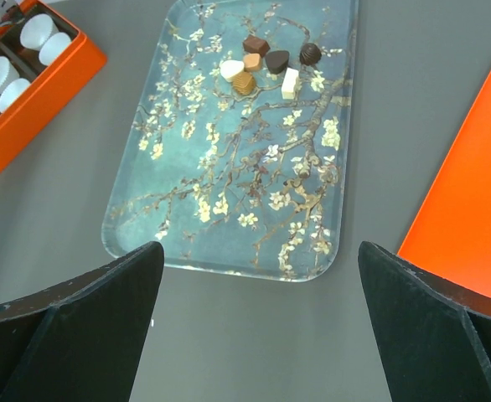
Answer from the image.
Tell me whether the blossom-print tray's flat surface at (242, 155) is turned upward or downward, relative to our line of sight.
Upward
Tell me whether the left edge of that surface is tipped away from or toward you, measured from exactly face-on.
Away from me
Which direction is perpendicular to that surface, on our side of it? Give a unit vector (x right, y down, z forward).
(-0.32, -0.33, -0.89)
